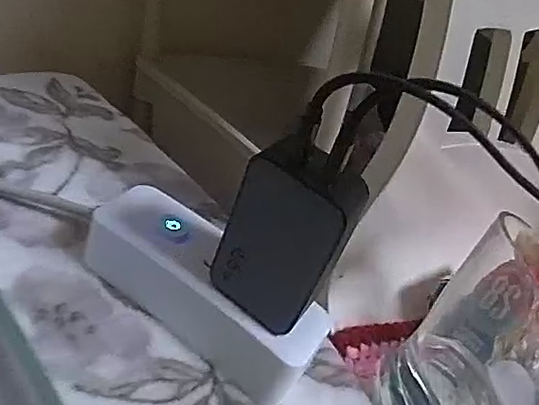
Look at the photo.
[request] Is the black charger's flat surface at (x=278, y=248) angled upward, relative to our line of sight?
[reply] no
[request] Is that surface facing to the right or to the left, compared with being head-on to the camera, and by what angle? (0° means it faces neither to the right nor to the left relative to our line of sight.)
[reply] 24° to the left
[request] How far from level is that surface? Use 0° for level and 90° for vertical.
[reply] 90°
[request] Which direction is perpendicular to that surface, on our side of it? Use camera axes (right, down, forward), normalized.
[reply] (-0.37, 0.34, -0.87)
